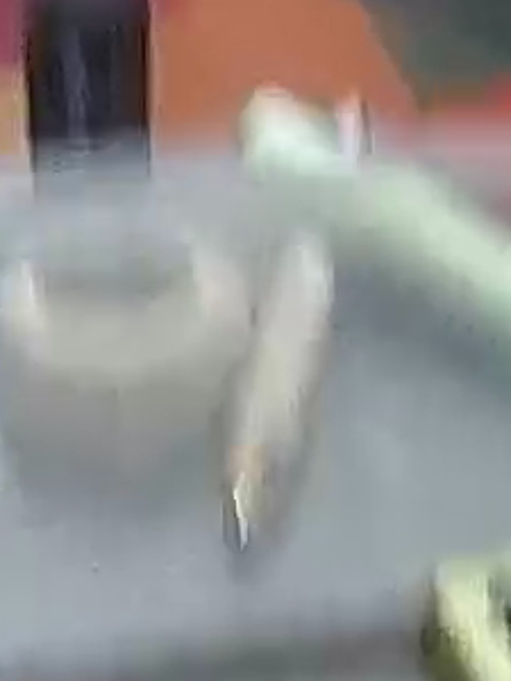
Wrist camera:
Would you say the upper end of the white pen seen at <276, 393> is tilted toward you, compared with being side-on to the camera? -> yes
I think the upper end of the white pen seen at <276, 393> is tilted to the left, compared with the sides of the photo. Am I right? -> no
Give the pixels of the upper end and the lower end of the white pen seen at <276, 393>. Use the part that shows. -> <315, 236> and <238, 551>
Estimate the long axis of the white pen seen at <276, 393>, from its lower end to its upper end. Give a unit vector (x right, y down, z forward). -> (0.18, -0.81, -0.56)
